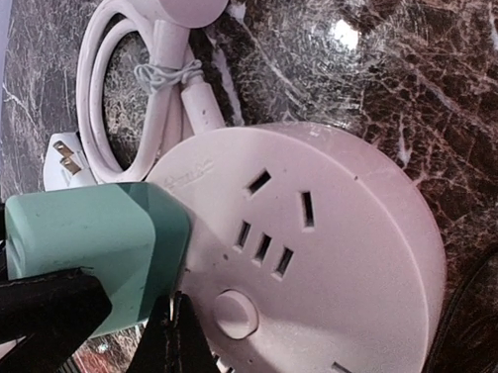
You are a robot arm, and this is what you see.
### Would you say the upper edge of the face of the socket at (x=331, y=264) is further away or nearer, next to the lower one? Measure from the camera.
nearer

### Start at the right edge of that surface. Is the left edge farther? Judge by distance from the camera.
yes

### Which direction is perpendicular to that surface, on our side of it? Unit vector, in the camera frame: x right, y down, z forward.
x=-0.61, y=0.09, z=-0.79

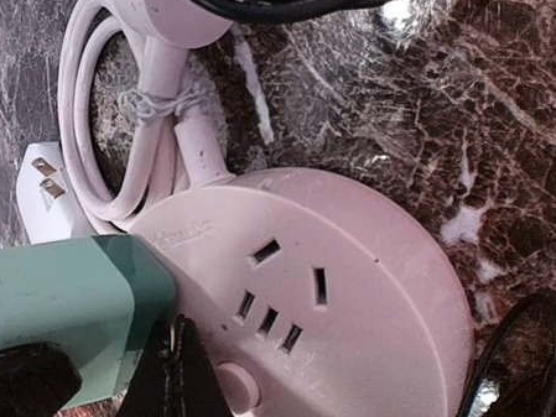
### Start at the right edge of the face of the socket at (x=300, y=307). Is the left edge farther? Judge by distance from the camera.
yes

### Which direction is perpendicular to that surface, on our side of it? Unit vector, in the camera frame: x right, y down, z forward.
x=-0.49, y=0.18, z=-0.85

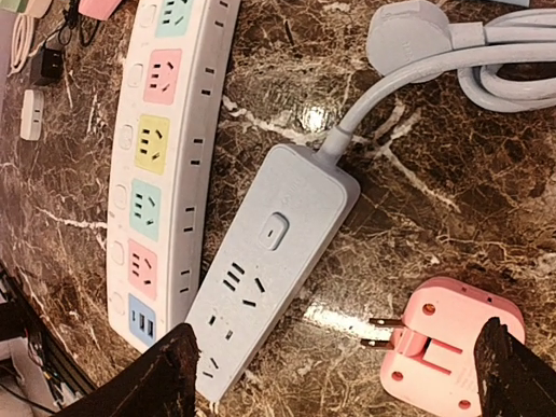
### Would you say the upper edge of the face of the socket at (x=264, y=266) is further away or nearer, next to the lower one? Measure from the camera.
nearer

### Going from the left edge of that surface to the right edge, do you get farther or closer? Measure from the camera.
closer

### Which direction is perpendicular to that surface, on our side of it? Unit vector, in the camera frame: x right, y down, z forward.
x=-0.47, y=0.17, z=-0.86

